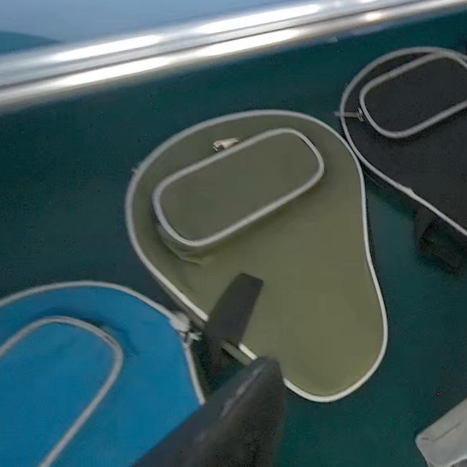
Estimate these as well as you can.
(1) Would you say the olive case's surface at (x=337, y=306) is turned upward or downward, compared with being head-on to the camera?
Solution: upward
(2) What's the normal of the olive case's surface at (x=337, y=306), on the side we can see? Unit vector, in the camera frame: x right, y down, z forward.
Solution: (-0.20, -0.31, -0.93)
